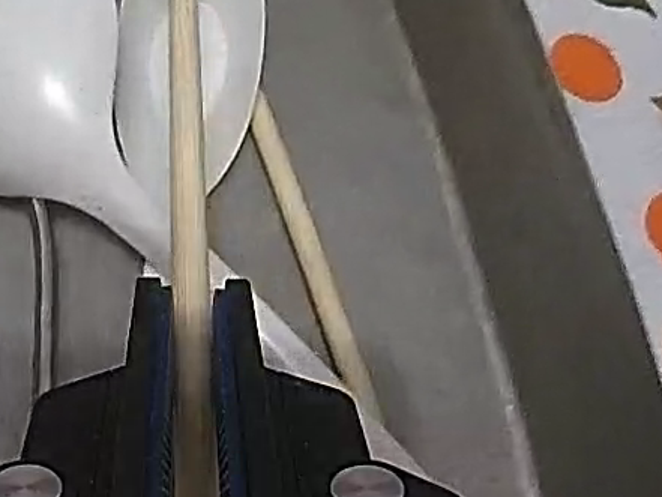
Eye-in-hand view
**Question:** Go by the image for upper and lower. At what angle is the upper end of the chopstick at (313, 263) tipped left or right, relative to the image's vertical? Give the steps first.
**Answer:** Ends: upper (253, 96); lower (372, 429)
Result: 20° left

